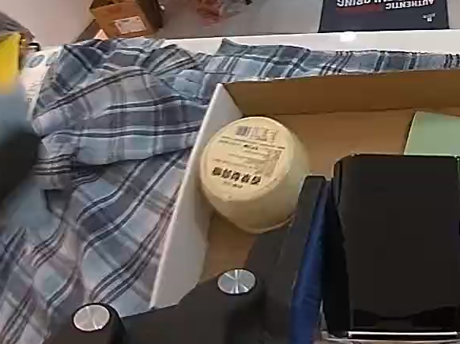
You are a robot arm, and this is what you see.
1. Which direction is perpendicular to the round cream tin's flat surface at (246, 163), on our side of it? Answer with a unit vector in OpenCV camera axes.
(-0.37, -0.51, -0.77)
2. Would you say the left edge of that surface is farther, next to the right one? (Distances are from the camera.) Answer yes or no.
yes
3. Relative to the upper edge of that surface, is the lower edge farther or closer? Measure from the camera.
closer
